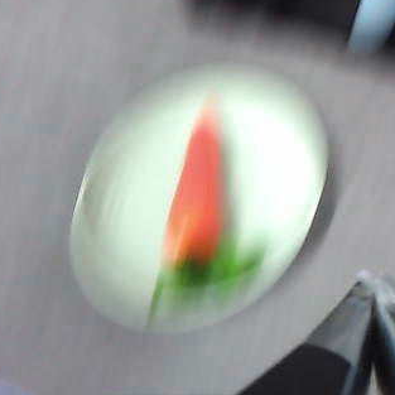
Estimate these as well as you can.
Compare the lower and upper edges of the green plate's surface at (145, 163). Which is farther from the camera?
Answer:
the upper edge
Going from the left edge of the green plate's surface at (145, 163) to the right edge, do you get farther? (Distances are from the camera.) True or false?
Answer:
false
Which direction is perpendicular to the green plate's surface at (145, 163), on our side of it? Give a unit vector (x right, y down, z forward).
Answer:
x=-0.31, y=-0.50, z=-0.81
